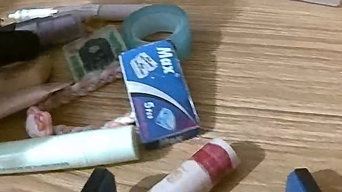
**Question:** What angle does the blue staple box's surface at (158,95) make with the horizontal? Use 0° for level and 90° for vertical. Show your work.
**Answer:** Normal (right, down, forward): [-0.08, -0.37, -0.92]
Up: [-0.16, -0.63, -0.76]
Result: 18 deg

